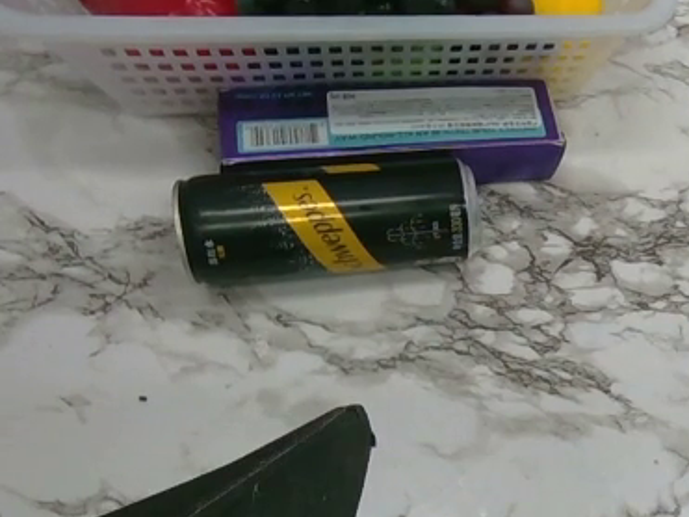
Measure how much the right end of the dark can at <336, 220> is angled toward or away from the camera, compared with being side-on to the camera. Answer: 2 degrees toward the camera
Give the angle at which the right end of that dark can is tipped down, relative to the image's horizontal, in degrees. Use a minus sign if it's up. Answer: -5
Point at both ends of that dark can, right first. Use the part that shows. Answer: <478, 206> and <178, 235>
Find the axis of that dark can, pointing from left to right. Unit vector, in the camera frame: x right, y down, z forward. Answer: (0.99, -0.13, -0.03)
